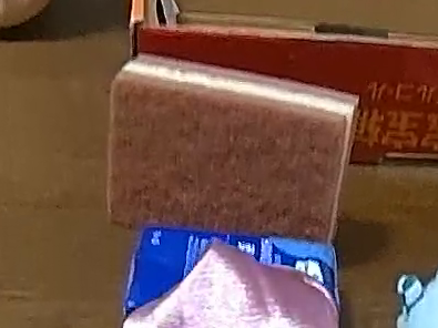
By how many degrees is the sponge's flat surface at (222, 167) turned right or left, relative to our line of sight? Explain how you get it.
Normal (right, down, forward): x=-0.28, y=0.37, z=-0.88
Result: 18 degrees left
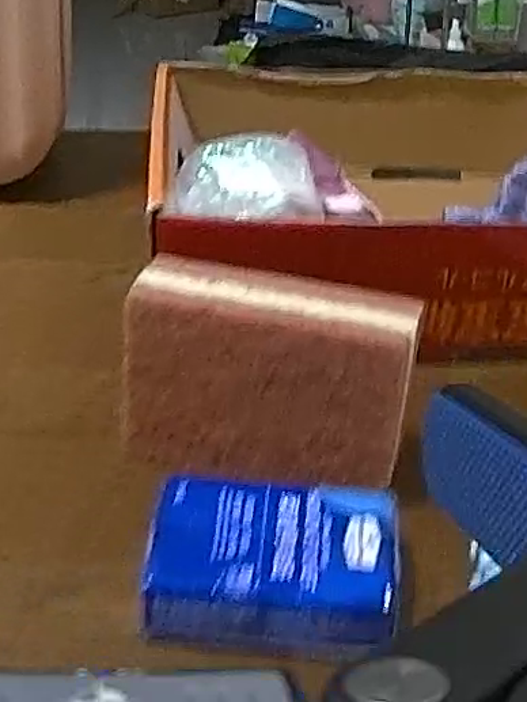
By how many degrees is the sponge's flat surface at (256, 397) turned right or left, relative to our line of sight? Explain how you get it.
Normal (right, down, forward): x=-0.26, y=0.44, z=-0.86
Result: 18 degrees left
